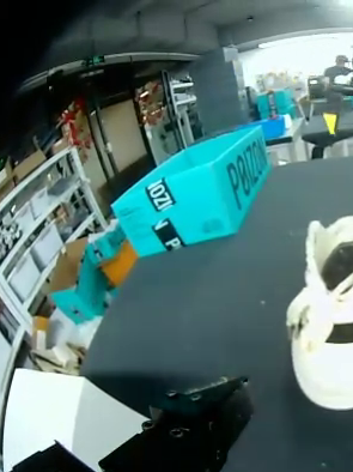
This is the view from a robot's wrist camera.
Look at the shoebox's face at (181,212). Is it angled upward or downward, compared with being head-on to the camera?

downward

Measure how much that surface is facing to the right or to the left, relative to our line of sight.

28° to the left

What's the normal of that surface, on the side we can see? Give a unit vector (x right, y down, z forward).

x=-0.40, y=0.55, z=-0.73

